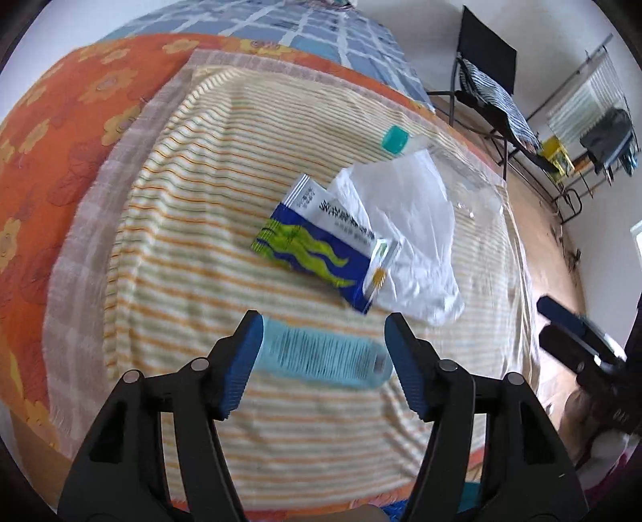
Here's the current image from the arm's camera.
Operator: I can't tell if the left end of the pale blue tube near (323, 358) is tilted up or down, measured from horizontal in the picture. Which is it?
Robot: up
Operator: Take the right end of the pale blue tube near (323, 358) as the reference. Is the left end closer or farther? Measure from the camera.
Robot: closer
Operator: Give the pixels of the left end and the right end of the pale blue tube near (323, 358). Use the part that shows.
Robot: (256, 342) and (392, 369)
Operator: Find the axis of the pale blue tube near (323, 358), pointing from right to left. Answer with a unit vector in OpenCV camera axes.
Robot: (-0.95, -0.28, -0.15)
